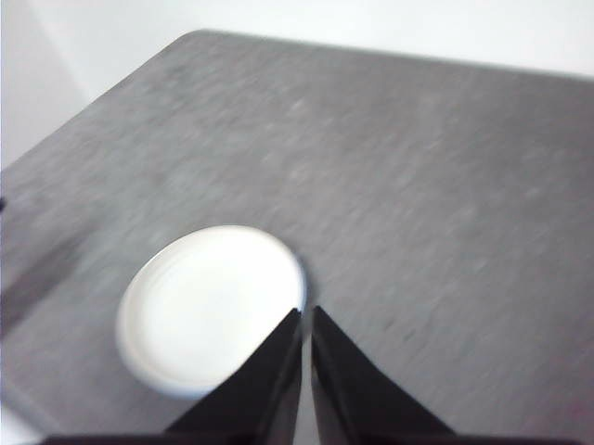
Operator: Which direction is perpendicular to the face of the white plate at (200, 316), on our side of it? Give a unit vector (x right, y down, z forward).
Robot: [-0.17, -0.62, -0.77]
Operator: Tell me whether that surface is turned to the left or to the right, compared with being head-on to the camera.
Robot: Left
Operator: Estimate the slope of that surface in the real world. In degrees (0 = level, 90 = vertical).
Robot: 1°
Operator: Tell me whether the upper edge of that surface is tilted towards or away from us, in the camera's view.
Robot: Away
